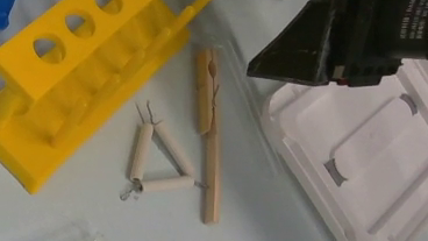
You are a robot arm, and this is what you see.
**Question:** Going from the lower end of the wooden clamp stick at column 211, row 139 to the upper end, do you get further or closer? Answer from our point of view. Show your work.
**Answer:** Ends: upper column 206, row 49; lower column 214, row 223
Axis, lower to upper (right, down, forward): x=-0.08, y=-0.92, z=0.39
Result: further

